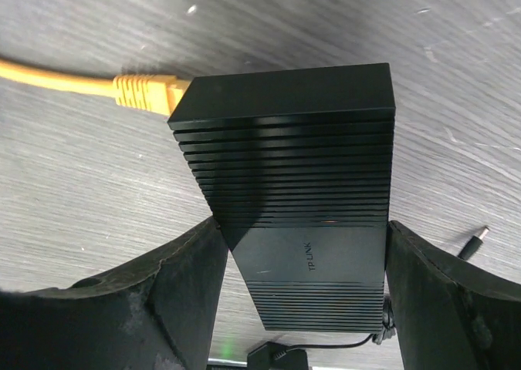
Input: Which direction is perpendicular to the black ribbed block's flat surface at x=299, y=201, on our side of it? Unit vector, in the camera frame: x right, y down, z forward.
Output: x=-0.18, y=0.70, z=-0.69
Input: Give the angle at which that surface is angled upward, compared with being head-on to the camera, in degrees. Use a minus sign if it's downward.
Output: -48
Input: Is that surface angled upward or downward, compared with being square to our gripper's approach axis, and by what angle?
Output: up by 6 degrees
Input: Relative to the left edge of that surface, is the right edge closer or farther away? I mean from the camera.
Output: closer
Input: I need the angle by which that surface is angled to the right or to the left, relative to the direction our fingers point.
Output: left by 4 degrees
